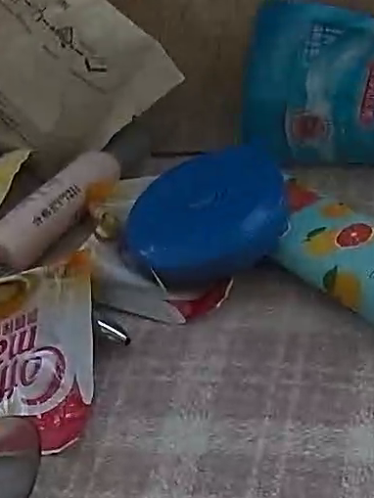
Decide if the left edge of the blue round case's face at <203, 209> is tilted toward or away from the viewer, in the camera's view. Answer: Away
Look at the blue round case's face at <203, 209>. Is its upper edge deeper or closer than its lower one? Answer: Deeper
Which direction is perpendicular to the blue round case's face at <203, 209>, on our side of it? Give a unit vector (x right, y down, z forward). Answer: x=-0.28, y=-0.62, z=-0.73
